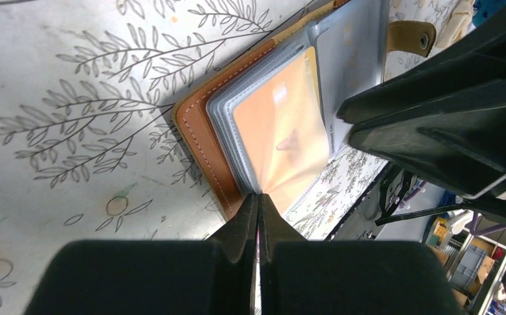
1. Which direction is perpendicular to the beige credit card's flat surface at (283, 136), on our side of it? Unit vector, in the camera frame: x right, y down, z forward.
[0.69, 0.36, -0.63]
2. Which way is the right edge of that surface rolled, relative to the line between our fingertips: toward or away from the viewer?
Away from the viewer.
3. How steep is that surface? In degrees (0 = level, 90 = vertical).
1 degree.
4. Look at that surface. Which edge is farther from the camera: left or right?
The right edge.
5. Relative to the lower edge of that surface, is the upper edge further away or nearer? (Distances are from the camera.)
Nearer.
